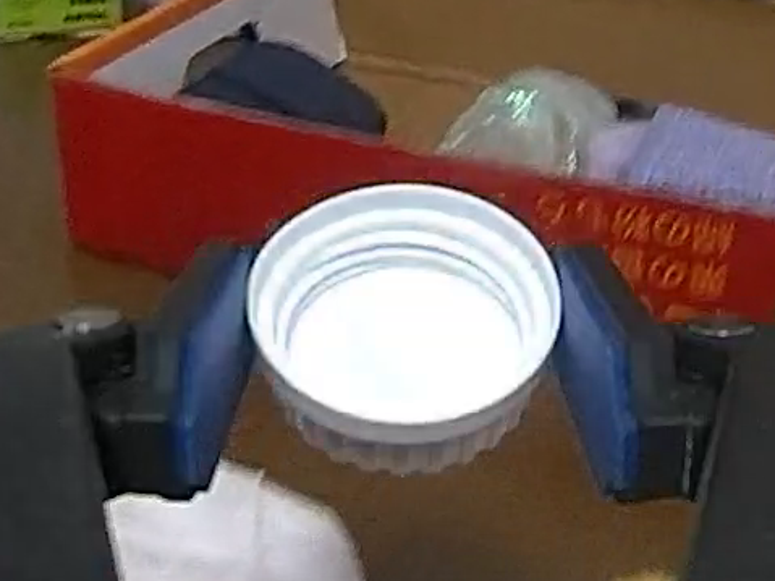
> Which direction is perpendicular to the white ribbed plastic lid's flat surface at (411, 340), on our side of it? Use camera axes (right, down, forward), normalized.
x=0.05, y=-0.56, z=-0.83
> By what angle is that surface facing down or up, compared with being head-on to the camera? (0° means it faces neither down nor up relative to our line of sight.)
up by 32 deg
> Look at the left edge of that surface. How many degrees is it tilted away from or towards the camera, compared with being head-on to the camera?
towards by 4 deg
